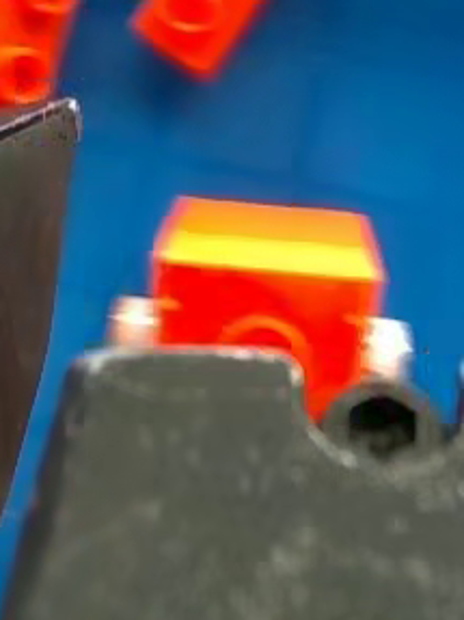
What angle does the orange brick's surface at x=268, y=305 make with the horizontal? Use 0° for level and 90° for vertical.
16°
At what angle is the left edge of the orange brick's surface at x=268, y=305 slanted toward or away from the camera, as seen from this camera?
1° away
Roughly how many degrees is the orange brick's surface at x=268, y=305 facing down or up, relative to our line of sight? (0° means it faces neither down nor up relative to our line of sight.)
18° down
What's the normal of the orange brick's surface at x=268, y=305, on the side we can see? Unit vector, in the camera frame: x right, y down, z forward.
x=-0.06, y=0.32, z=-0.95
